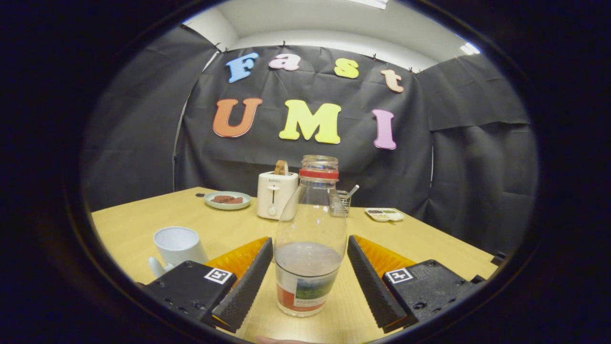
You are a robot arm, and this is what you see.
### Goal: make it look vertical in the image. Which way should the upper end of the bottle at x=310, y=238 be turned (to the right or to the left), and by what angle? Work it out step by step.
Ends: upper x=319, y=155; lower x=300, y=316
Result: turn it to the left by 7°

